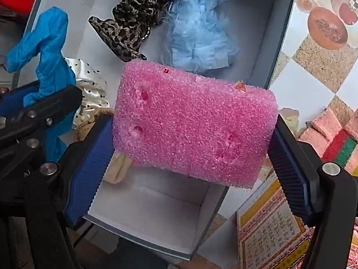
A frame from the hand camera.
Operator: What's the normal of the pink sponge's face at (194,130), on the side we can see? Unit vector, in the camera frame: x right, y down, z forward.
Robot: [-0.18, 0.34, -0.92]
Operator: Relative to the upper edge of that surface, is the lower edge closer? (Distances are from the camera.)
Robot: No.
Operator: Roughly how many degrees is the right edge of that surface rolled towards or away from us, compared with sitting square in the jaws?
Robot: 8° towards.
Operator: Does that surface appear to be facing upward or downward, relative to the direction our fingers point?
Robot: Up.
